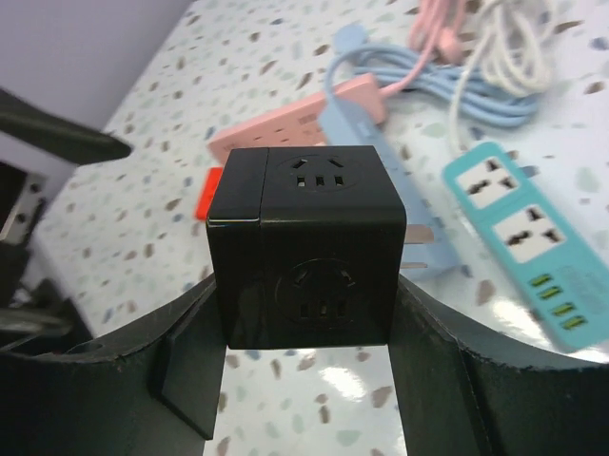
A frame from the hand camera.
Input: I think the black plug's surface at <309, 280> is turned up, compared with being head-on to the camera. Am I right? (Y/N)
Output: N
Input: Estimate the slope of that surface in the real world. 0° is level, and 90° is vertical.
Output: 58 degrees.
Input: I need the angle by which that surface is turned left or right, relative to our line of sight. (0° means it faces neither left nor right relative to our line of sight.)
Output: Right by 4 degrees.
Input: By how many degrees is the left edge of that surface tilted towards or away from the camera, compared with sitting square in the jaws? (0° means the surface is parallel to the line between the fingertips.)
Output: Towards by 3 degrees.
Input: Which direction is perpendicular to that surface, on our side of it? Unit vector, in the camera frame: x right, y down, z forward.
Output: [0.04, 0.48, -0.88]
